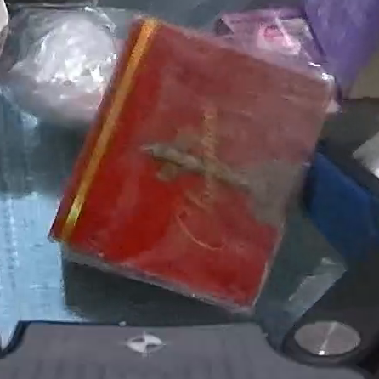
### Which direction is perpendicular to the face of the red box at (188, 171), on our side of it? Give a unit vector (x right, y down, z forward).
(-0.03, 0.04, -1.00)

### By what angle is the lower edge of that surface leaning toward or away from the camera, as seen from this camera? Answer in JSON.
{"direction": "away", "degrees": 1}

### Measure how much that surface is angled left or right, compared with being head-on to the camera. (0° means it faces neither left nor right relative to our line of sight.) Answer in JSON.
{"direction": "left", "degrees": 2}

